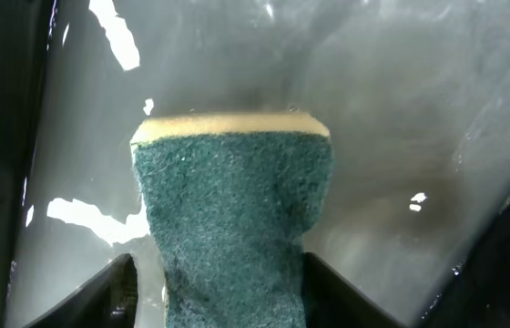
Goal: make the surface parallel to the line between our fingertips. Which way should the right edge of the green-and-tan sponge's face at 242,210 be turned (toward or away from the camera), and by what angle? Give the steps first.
Normal (right, down, forward): x=0.10, y=0.31, z=-0.95
Line between the fingertips: x=0.99, y=0.01, z=0.12
Result: 0 degrees
